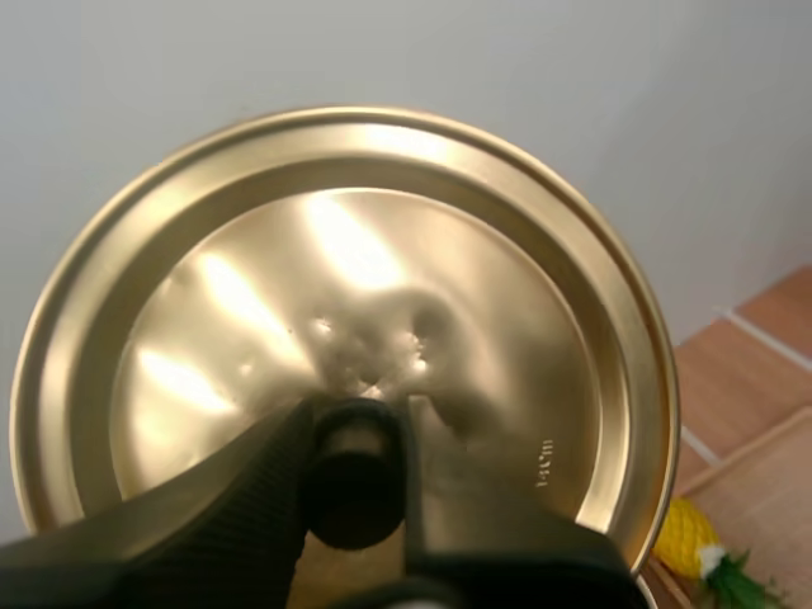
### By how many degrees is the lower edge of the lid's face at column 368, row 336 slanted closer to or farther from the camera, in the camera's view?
Farther from the camera by 6 degrees

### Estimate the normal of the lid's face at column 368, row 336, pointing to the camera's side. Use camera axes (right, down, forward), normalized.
[0.03, 0.05, -1.00]

